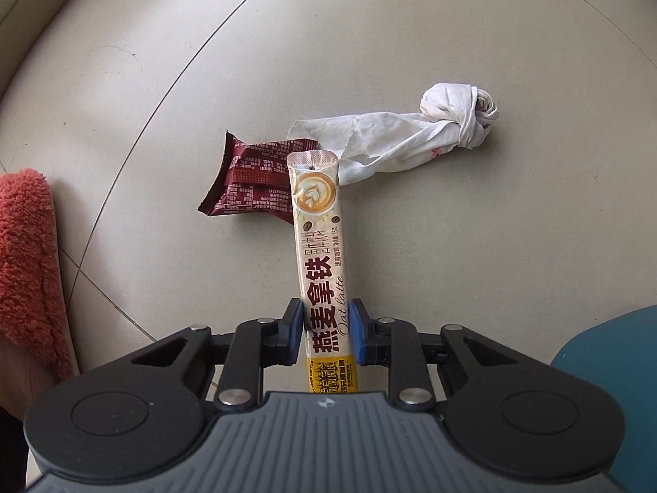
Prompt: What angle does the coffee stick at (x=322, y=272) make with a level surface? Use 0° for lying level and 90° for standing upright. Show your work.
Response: Ends: lower (x=334, y=394); upper (x=310, y=150)
Axis, upper to lower (right, down, forward): [0.10, 0.99, -0.07]
Up: [-0.08, -0.11, -0.99]
Result: 2°

